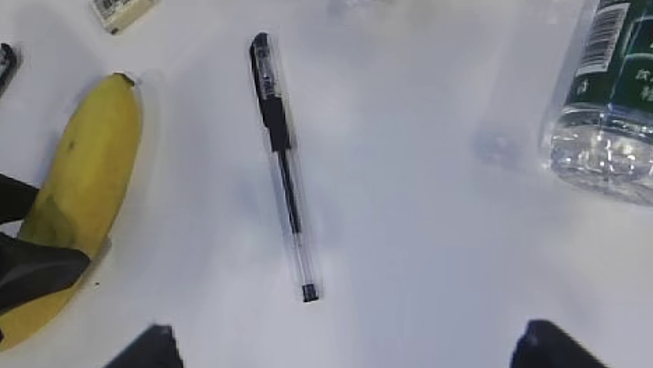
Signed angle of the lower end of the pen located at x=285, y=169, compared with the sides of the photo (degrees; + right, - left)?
11

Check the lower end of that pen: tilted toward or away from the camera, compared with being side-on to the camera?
Toward the camera.

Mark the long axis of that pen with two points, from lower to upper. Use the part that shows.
x=311, y=301 and x=258, y=34

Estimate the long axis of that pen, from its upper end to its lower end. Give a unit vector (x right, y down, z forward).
[0.20, 0.97, -0.15]

